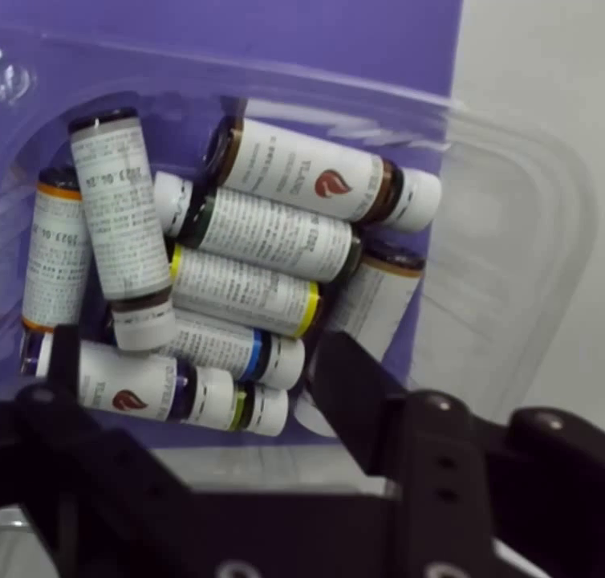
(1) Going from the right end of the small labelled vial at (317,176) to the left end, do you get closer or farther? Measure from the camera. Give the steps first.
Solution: Ends: left (209,144); right (436,211)
Axis, right to left (right, down, forward): [-0.89, -0.27, -0.38]
Result: closer
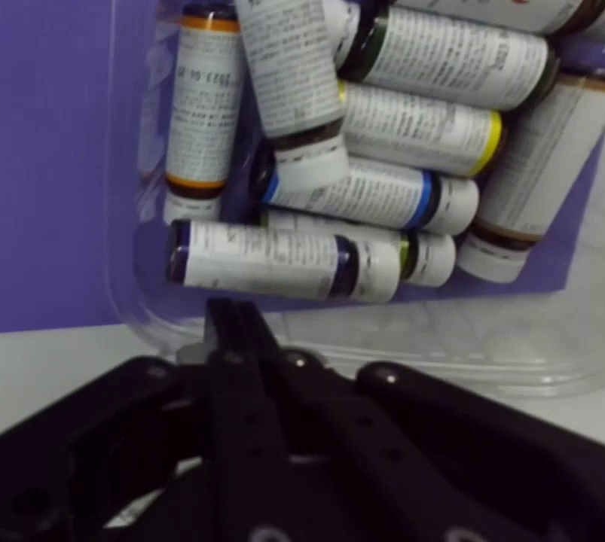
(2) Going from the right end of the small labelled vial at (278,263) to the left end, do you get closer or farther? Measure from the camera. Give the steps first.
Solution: Ends: left (168,248); right (399,280)
Axis, right to left (right, down, forward): [-0.91, -0.13, -0.40]
Result: closer
